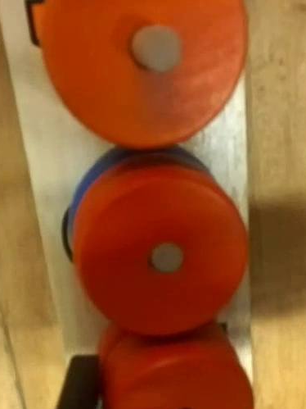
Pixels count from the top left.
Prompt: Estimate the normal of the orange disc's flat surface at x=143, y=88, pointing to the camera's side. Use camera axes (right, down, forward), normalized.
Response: (0.10, 0.36, -0.93)

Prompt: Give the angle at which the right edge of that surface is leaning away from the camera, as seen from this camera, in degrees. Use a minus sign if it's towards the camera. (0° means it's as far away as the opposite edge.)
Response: 5

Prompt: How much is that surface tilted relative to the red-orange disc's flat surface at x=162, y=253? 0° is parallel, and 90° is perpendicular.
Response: 7 deg

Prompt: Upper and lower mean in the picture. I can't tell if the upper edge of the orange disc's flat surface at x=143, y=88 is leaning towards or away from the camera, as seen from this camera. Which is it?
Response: Towards the camera

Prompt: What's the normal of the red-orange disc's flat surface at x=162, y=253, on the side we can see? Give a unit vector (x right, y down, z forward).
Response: (0.15, 0.25, -0.96)

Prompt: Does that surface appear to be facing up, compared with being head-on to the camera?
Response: No

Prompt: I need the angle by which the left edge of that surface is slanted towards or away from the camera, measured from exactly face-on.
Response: 10 deg towards the camera

